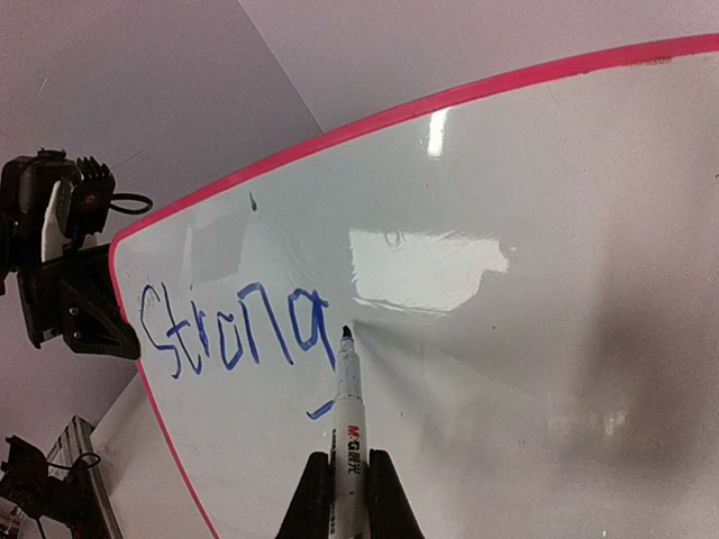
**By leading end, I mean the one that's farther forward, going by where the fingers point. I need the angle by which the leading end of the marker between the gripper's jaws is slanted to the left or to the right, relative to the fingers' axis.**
0 deg.

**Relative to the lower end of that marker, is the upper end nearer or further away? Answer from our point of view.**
Further away.

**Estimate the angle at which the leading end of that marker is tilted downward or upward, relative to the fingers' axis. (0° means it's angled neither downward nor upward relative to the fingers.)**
7 deg down.

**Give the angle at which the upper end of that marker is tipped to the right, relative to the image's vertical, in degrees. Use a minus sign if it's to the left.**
0

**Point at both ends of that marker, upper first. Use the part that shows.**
x=348, y=326 and x=349, y=538

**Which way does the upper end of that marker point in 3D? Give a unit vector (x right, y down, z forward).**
[-0.03, -0.34, 0.94]

